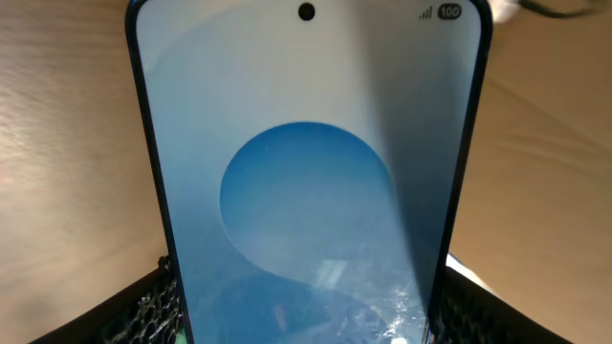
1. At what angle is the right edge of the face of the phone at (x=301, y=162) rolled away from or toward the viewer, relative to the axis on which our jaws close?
0°
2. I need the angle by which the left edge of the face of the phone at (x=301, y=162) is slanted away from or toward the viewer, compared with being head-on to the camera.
2° away from the viewer
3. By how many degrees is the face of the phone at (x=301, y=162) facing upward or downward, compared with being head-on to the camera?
17° downward
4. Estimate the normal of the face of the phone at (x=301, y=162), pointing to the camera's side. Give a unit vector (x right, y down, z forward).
(-0.01, 0.33, -0.94)
